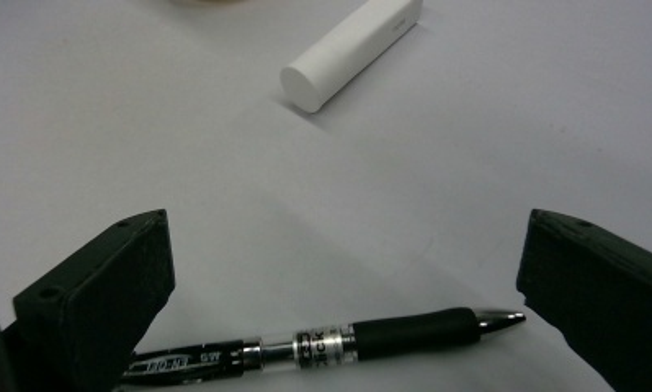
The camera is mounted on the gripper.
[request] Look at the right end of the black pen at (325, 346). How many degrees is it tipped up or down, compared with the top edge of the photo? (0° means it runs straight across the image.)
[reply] up by 8 degrees
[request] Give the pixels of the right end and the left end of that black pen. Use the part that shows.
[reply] (525, 317) and (121, 374)
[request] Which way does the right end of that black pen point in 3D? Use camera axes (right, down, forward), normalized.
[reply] (0.99, -0.16, 0.01)
